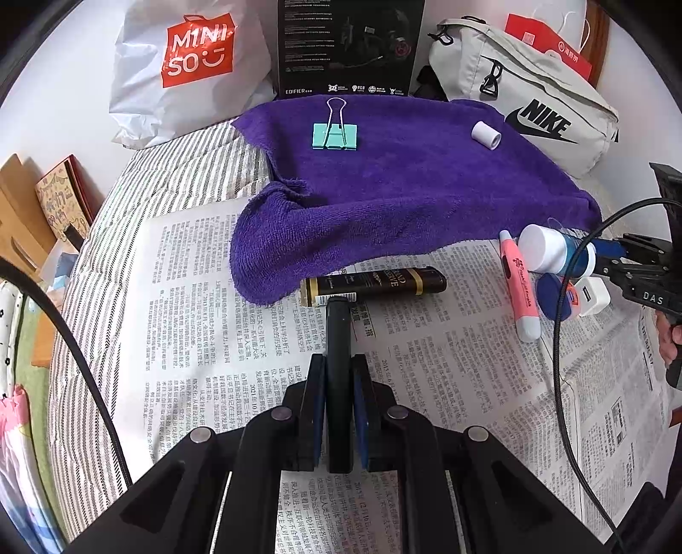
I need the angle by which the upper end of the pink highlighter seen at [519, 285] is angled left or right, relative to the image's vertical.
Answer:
14° left
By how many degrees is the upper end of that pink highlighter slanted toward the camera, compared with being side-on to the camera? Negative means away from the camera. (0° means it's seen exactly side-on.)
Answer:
-31
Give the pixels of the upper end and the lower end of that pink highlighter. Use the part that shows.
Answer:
[503, 230] and [530, 342]
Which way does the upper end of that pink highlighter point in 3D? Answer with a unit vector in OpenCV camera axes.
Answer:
x=0.12, y=-0.83, z=0.55
